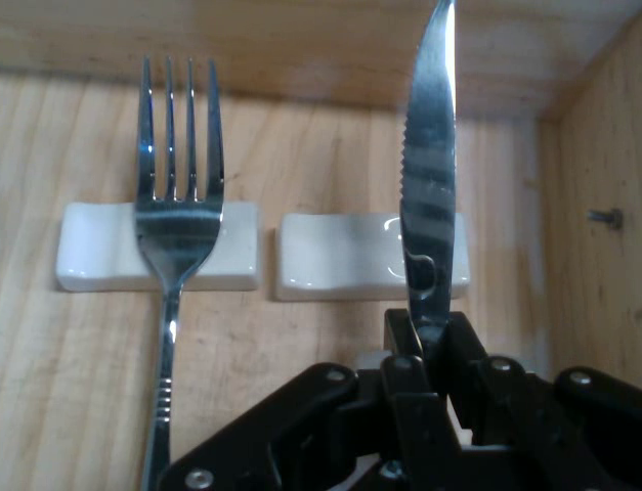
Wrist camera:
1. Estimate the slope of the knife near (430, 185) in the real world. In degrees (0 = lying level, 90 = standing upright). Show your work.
Ends: upper (435, 0); lower (427, 359)
Axis, lower to upper (right, down, forward): [-0.03, -0.97, -0.26]
Up: [0.06, -0.37, -0.93]
Result: 36 deg
